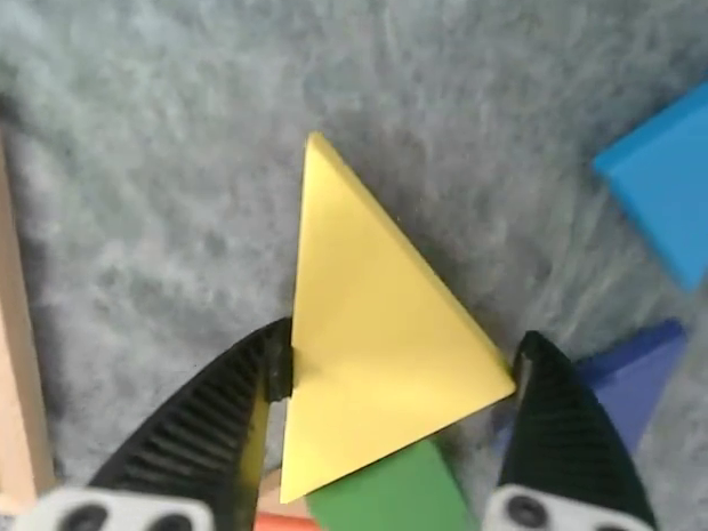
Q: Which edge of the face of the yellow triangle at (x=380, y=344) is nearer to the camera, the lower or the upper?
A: Upper.
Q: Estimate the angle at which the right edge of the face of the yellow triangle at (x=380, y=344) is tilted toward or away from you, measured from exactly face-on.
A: 2 degrees toward.
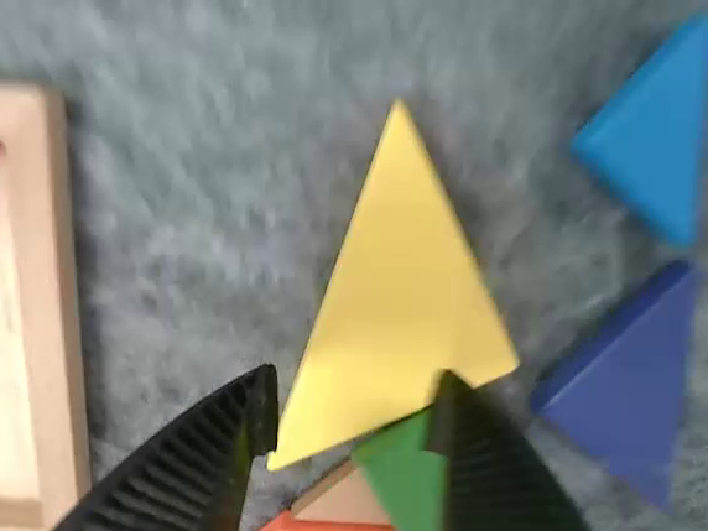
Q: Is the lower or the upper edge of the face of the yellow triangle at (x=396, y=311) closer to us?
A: Upper.
